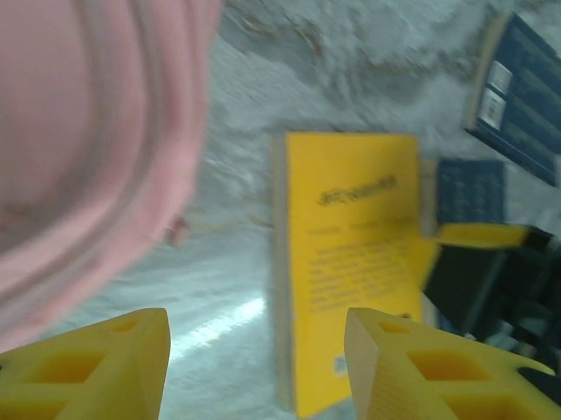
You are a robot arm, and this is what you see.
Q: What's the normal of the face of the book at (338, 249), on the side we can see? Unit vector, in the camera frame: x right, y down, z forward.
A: x=0.54, y=0.07, z=-0.84
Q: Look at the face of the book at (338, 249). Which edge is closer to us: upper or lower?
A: the upper edge
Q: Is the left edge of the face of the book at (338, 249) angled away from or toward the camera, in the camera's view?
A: toward
